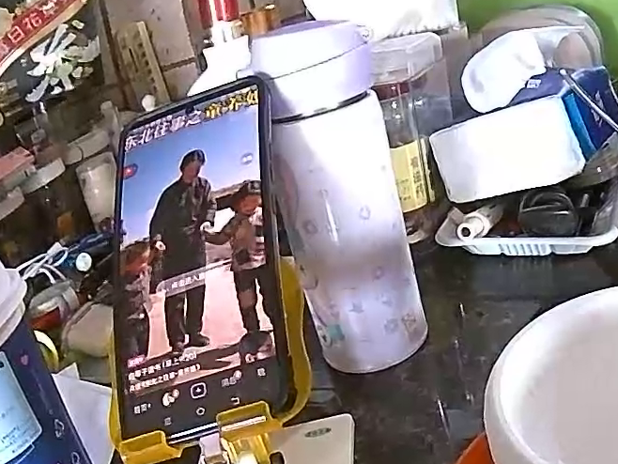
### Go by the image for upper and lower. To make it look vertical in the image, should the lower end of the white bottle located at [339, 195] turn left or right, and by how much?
Turn it left by 12°.

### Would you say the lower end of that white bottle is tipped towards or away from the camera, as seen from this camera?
Away from the camera.

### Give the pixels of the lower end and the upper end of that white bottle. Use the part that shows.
[379, 369] and [308, 21]

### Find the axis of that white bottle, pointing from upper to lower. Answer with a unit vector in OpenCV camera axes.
x=0.25, y=0.91, z=0.34

